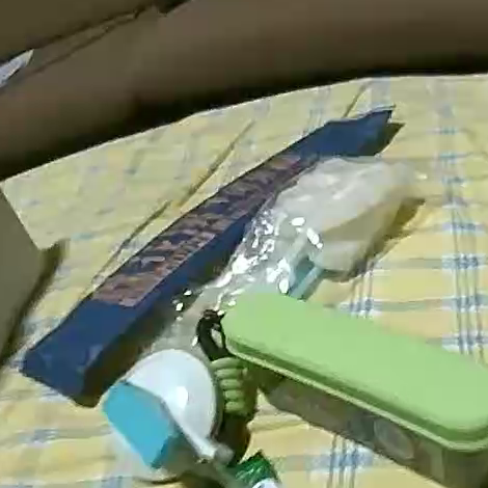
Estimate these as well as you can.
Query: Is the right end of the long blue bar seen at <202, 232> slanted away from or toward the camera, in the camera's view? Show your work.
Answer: Ends: right <384, 101>; left <39, 387>
Axis, left to right (right, down, forward): (0.58, -0.54, 0.61)
Result: Away.
